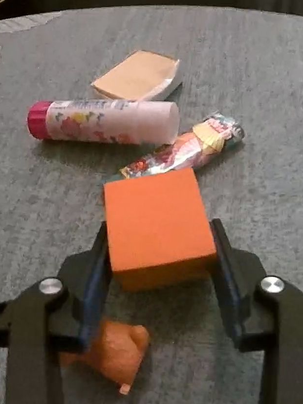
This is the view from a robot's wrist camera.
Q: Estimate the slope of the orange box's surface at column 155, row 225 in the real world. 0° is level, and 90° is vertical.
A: 1 deg
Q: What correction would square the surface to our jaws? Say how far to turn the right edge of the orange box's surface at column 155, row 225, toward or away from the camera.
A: turn it away from the camera by 3 deg
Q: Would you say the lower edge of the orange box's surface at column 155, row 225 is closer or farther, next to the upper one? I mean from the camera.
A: closer
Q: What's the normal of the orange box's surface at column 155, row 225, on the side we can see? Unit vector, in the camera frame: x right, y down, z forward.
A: [-0.09, -0.50, -0.86]
